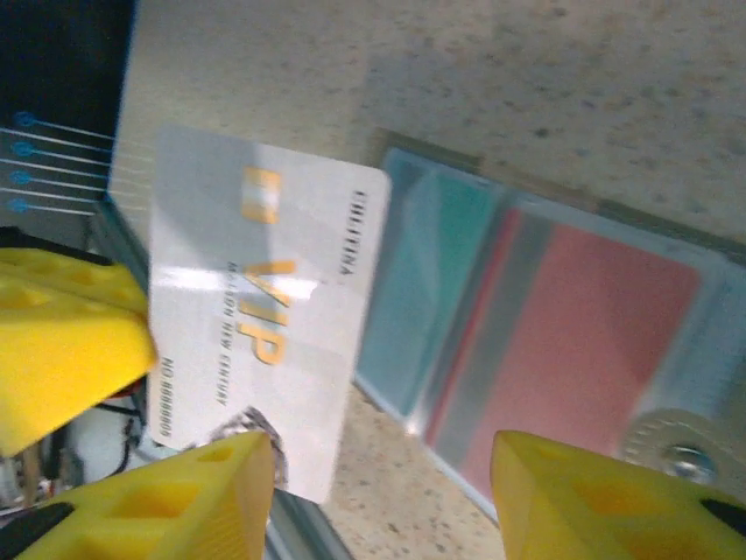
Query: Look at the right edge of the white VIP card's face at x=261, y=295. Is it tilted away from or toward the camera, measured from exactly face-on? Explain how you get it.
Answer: Normal (right, down, forward): [-0.33, 0.19, -0.92]
Result: Toward
